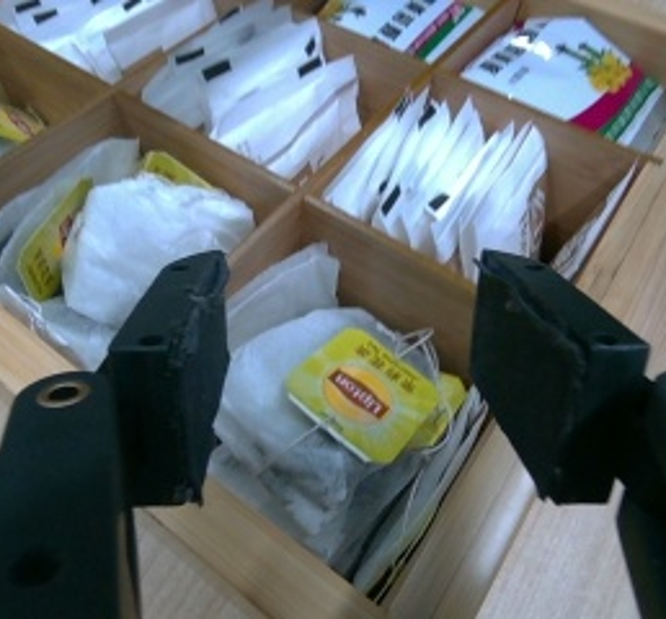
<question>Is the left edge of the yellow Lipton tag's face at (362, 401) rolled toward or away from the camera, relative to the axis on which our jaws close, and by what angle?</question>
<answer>Toward the camera by 17°.</answer>
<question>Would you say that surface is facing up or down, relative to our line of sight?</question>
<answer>Up.</answer>
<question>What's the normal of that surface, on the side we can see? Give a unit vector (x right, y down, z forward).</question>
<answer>(0.32, -0.70, -0.64)</answer>
